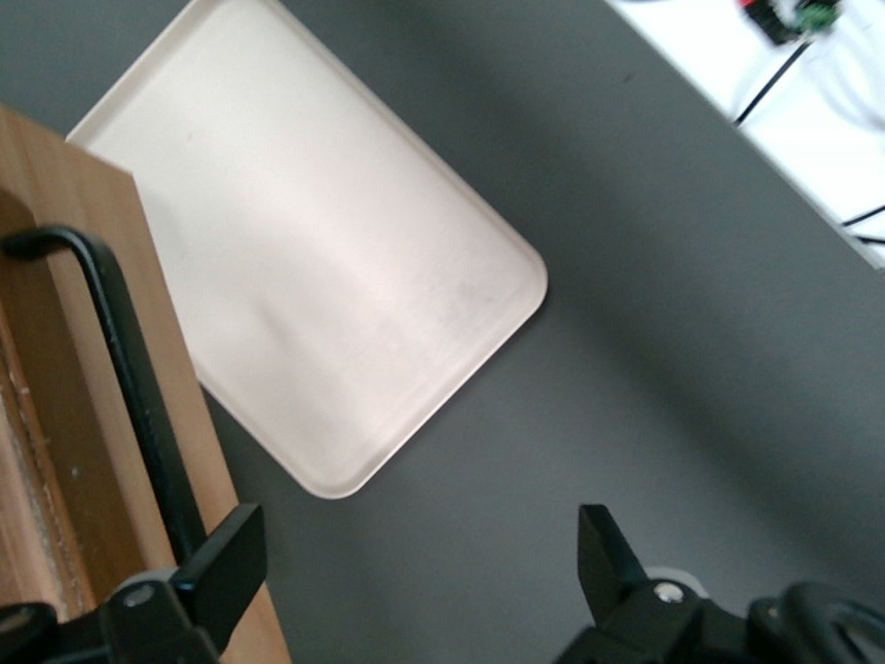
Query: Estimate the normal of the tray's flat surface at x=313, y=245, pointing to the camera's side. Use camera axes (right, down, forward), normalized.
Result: [-0.05, 0.01, -1.00]
